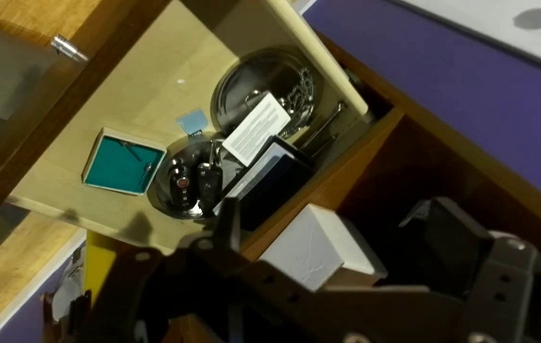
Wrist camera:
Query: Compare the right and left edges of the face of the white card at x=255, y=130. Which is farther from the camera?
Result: the right edge
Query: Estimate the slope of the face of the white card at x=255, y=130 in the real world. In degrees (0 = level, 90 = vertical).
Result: 11 degrees
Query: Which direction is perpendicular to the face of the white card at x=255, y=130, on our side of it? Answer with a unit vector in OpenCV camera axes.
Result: (0.49, 0.45, -0.75)
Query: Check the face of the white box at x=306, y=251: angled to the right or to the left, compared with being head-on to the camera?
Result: to the left
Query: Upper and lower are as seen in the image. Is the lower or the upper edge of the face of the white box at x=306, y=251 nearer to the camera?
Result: the lower edge
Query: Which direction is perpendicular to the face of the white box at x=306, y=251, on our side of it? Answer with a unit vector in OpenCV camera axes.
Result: (-0.73, -0.31, -0.61)
